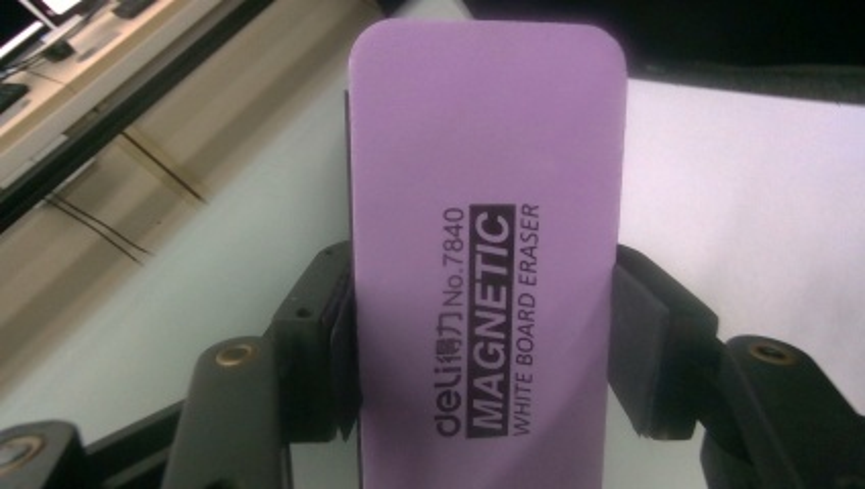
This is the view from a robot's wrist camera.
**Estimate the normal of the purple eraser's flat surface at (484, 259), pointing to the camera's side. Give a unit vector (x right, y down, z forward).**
[0.05, 0.12, -0.99]

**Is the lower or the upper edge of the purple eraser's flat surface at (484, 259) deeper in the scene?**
lower

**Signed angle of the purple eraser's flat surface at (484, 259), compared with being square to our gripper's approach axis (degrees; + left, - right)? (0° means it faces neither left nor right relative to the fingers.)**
-3

